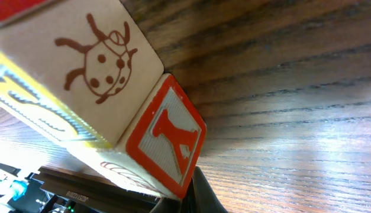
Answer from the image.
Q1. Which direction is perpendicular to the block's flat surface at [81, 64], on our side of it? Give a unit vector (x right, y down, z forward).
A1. (0.79, -0.05, -0.61)

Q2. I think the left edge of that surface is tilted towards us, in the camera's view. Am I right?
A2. Yes

